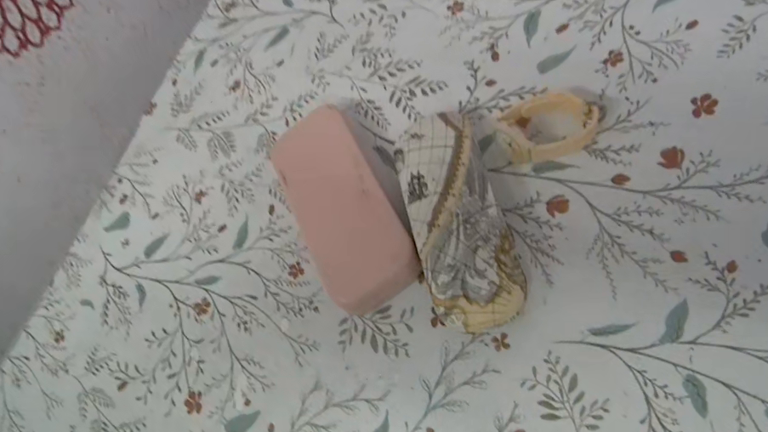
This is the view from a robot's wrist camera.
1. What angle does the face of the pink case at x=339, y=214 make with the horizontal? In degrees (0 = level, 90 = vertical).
3 deg
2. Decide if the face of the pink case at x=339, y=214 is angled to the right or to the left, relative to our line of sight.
Left
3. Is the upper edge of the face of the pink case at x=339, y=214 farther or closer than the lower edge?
Farther
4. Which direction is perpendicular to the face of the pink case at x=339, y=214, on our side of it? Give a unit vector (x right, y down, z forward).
[-0.40, -0.43, -0.81]
